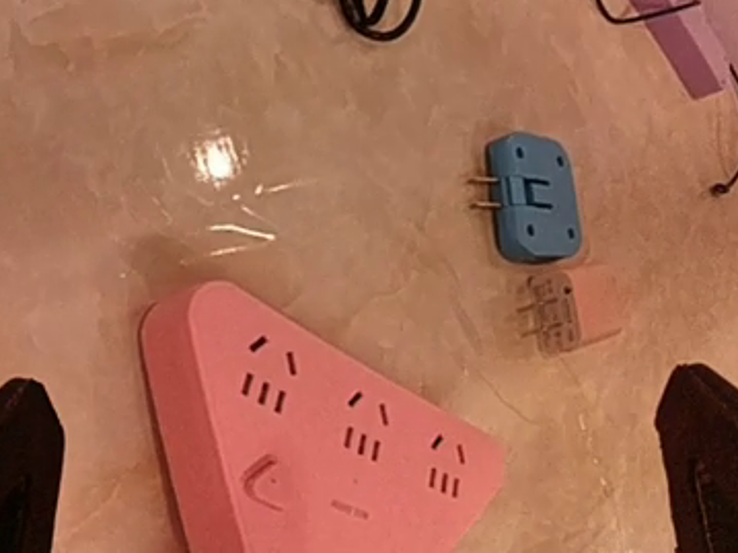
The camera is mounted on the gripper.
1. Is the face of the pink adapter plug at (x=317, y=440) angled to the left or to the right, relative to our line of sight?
Right
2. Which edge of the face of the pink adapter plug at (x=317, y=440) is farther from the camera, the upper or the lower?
Upper
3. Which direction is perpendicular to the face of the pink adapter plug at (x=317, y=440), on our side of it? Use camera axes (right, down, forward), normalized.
(0.68, -0.31, -0.66)
